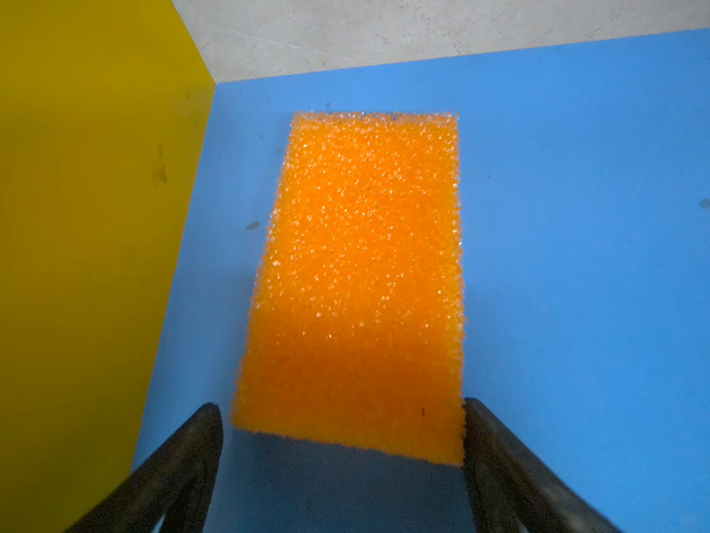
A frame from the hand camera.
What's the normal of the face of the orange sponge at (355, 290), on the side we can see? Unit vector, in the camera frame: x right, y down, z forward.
[-0.04, -0.31, -0.95]
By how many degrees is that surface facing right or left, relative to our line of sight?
2° left
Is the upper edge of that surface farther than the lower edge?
yep
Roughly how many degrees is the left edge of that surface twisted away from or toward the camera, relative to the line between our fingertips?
6° away from the camera
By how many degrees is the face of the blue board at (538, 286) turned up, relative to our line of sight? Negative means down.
20
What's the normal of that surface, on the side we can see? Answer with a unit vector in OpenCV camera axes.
[-0.06, -0.35, -0.93]
